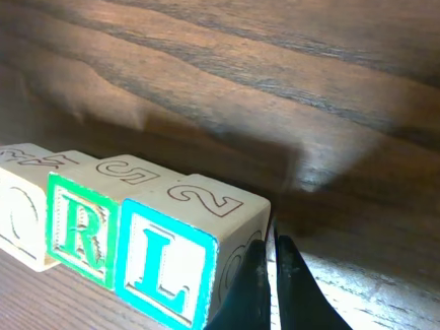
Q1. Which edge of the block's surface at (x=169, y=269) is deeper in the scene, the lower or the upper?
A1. the lower edge

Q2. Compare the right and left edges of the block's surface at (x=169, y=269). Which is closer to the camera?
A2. the right edge

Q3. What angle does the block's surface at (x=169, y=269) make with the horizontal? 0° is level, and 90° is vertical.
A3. 2°

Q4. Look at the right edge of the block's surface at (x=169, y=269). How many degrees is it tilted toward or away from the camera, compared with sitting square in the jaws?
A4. toward the camera by 22°

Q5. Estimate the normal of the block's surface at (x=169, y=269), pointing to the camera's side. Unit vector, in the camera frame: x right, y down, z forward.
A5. [-0.49, 0.16, -0.86]

